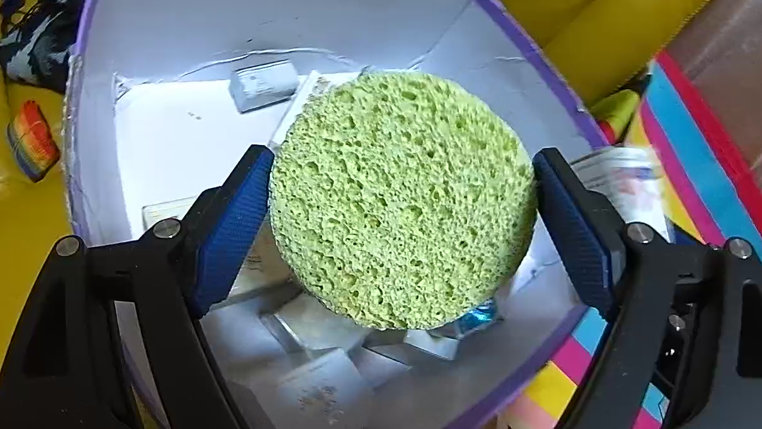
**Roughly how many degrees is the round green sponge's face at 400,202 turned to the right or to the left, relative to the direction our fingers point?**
2 deg right

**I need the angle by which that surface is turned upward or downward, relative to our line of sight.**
1 deg down

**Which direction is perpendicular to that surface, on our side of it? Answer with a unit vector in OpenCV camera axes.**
(-0.01, 0.05, -1.00)

